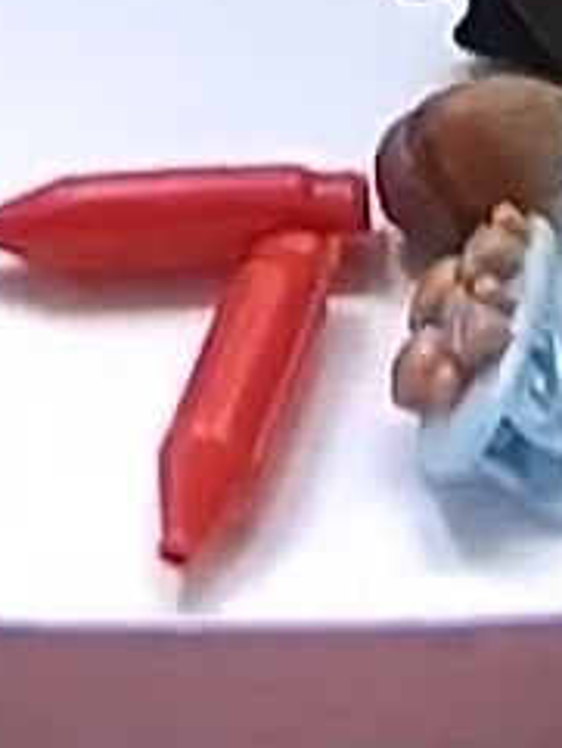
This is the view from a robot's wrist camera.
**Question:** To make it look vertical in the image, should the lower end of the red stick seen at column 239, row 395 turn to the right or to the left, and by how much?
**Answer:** turn it 19° right

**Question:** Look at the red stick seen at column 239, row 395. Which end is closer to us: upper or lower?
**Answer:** lower

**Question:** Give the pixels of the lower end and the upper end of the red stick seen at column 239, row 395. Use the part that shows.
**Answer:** column 178, row 568 and column 300, row 221

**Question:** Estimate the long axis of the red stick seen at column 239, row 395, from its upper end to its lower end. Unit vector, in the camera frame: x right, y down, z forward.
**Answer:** x=-0.25, y=0.74, z=-0.62

